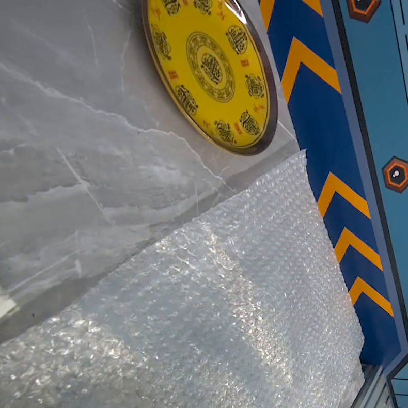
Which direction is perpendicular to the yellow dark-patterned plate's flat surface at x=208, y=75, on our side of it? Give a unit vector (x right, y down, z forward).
(0.64, -0.19, -0.75)
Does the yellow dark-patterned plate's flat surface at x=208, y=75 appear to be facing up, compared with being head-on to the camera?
yep
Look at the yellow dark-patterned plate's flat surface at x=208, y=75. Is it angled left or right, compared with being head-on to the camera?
right
